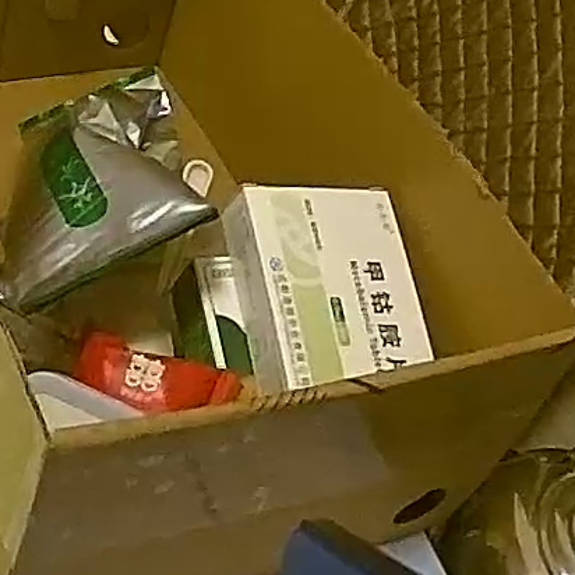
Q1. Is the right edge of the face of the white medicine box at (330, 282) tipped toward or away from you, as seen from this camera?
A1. away

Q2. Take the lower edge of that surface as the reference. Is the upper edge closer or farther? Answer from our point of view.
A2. farther

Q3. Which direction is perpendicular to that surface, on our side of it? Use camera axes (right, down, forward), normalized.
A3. (0.42, -0.44, -0.79)

